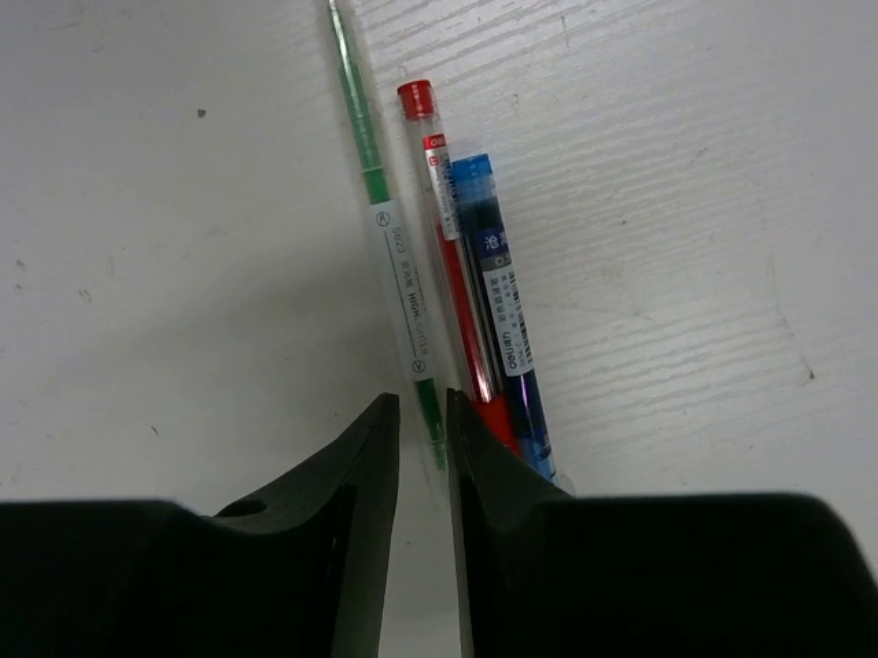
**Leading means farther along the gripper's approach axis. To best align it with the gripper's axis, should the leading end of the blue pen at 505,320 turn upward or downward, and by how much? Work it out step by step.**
Ends: upper 466,158; lower 543,484
Axis, lower to upper (right, down, forward): x=-0.26, y=-0.92, z=-0.29
Fingers: x=0.00, y=-0.76, z=0.65
Result: Turn it downward by 58 deg.

